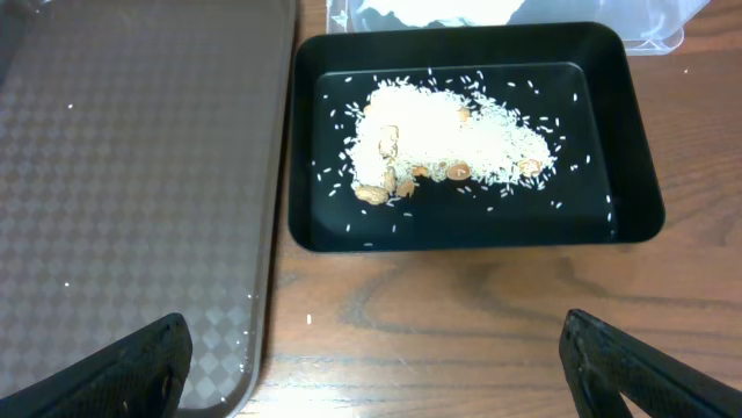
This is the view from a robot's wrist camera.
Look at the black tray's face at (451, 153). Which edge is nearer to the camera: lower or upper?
The lower edge.
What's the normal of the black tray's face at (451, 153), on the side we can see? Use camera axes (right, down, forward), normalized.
(-0.03, -0.25, -0.97)
